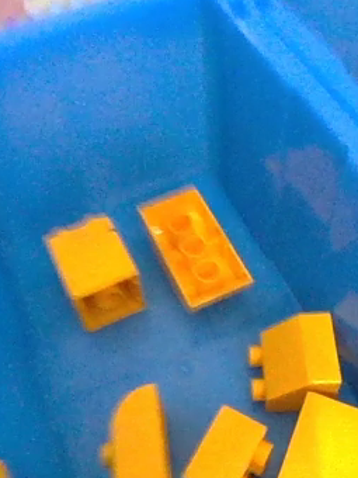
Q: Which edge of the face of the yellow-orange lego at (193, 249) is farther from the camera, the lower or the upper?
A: upper
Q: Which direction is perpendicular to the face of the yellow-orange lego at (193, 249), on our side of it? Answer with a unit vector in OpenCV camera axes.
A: [-0.15, -0.47, -0.87]
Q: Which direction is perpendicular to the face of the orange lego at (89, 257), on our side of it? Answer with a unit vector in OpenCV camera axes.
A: [-0.10, -0.62, -0.78]
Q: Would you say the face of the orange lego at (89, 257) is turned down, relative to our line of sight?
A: no
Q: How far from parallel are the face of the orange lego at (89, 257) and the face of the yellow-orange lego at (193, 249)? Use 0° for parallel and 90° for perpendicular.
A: 10 deg
